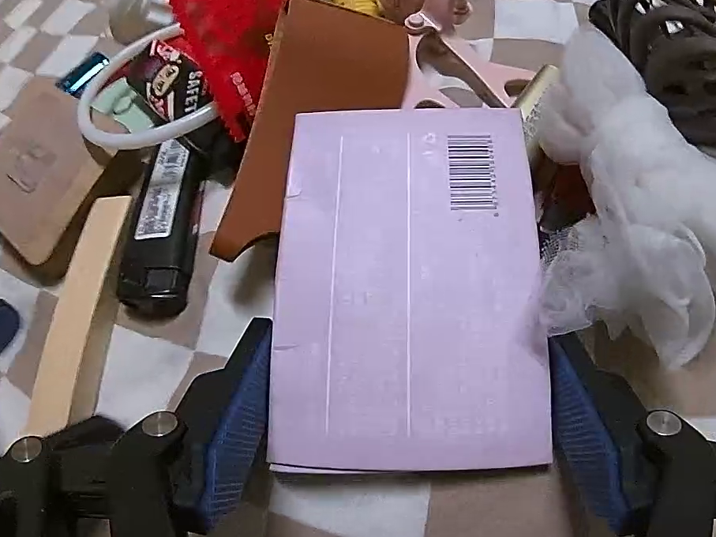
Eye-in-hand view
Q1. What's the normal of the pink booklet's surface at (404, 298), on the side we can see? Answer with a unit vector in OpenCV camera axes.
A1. x=-0.14, y=-0.31, z=-0.94

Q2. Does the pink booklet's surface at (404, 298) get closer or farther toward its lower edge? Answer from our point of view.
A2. Closer

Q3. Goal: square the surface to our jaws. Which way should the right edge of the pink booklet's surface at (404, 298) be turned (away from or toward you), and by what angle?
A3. Turn it away from me by 2°

